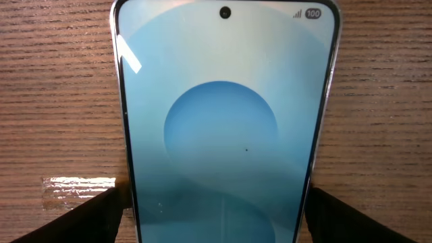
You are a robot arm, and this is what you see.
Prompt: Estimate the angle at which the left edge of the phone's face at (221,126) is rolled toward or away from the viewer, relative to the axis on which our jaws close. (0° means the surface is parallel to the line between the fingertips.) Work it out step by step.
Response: Normal (right, down, forward): x=-0.01, y=0.33, z=-0.94
Line between the fingertips: x=1.00, y=0.01, z=0.00
Result: 0 degrees

